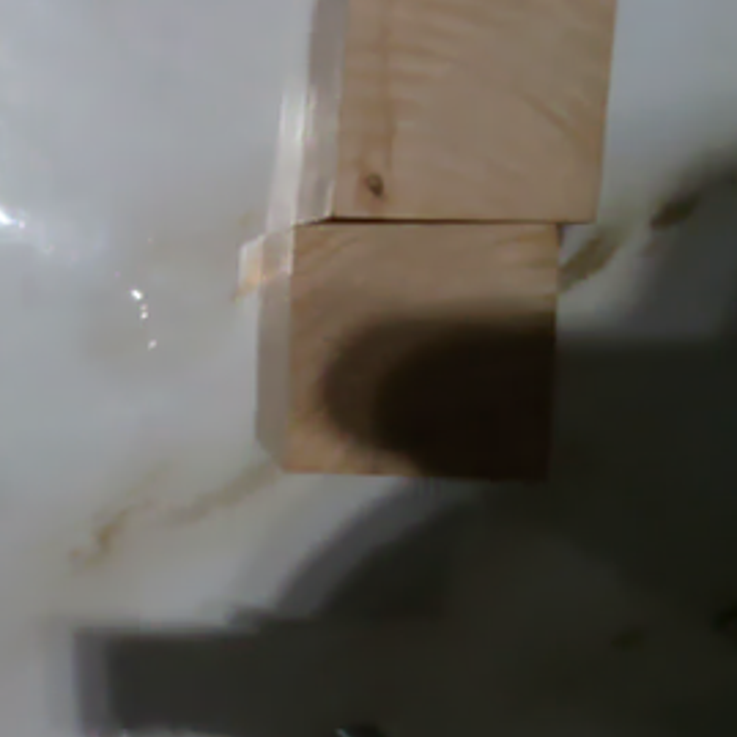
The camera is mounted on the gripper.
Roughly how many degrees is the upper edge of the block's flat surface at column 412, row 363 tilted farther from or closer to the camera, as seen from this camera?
closer by 5 degrees
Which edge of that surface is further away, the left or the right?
right
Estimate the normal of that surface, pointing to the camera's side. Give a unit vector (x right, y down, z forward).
[0.23, 0.08, -0.97]
